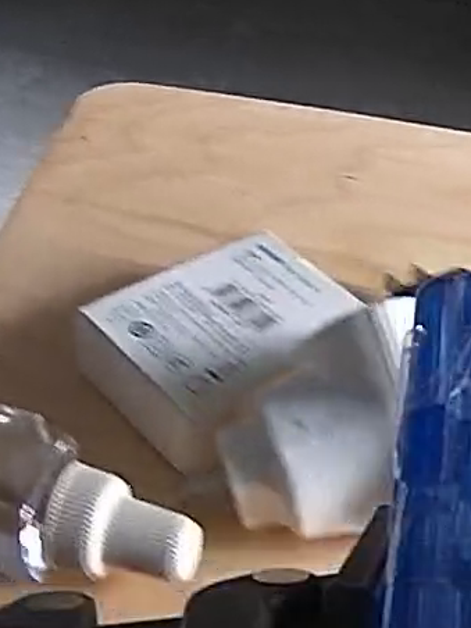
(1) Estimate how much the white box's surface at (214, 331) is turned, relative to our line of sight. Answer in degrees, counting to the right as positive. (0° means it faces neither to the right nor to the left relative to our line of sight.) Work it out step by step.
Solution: Normal (right, down, forward): [0.05, -0.77, -0.63]
Result: 3
